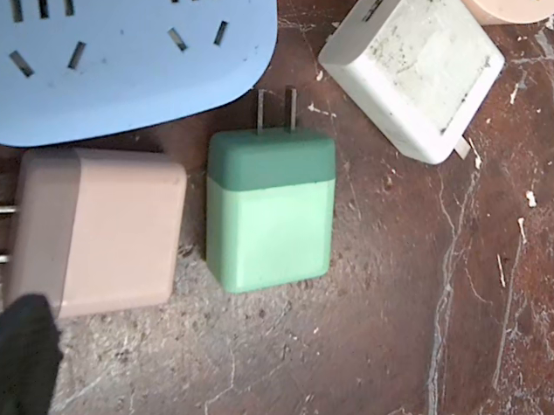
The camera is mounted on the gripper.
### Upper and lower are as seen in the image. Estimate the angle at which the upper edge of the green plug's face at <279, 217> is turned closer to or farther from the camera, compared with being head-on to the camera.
18 degrees closer

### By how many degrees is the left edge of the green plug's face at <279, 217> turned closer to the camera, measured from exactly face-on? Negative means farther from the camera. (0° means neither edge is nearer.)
24

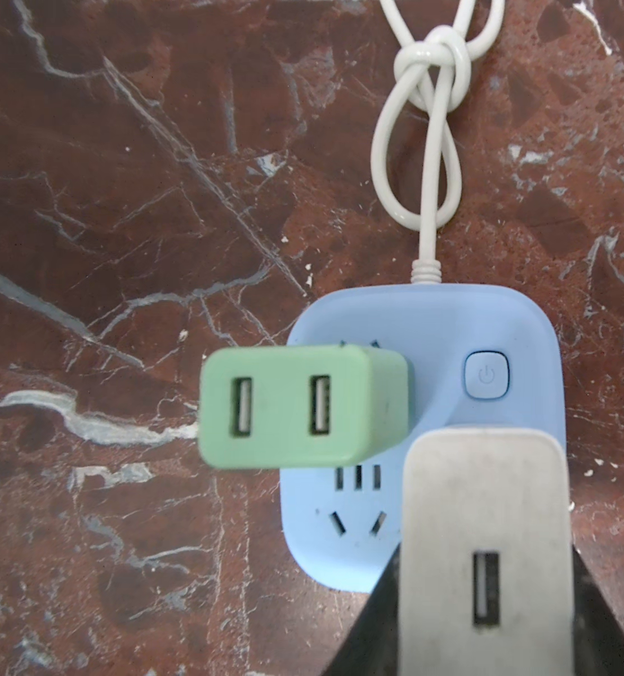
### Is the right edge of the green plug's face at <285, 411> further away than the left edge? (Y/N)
N

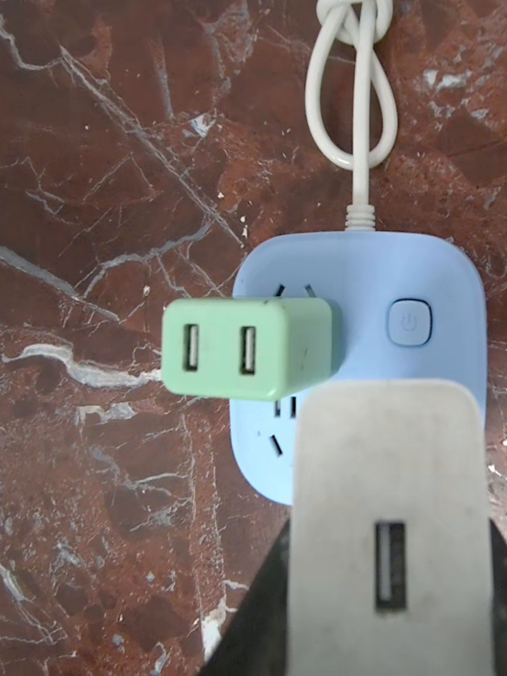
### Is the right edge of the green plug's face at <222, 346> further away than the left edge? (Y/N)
N

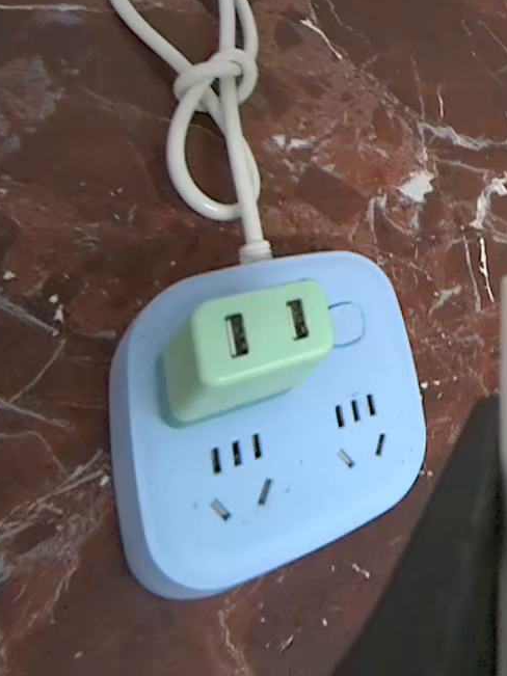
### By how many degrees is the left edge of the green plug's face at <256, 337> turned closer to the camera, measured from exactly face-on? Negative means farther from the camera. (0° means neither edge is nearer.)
15

